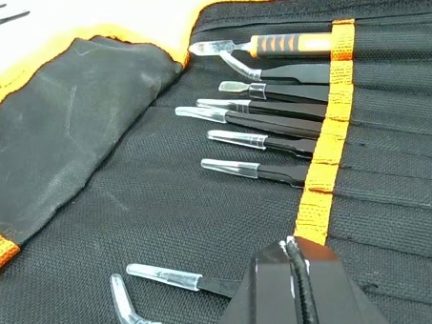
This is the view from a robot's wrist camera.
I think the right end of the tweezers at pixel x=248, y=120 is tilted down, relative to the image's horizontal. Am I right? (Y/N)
Y
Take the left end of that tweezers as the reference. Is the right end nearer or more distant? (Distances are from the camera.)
nearer
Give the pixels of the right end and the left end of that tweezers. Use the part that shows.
x=320, y=131 and x=176, y=108
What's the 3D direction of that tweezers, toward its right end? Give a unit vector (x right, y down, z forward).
[0.90, 0.17, -0.41]
